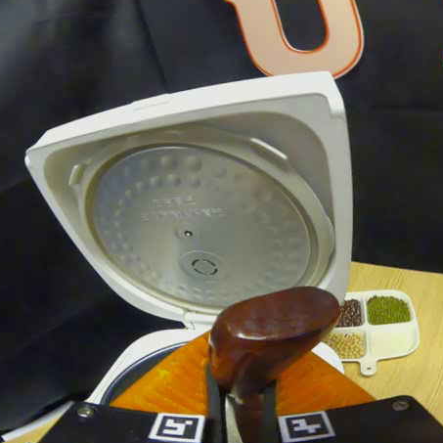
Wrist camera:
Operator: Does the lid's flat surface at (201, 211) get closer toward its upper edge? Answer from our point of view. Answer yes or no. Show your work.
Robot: Normal (right, down, forward): [-0.25, 0.60, -0.76]
Result: Yes.
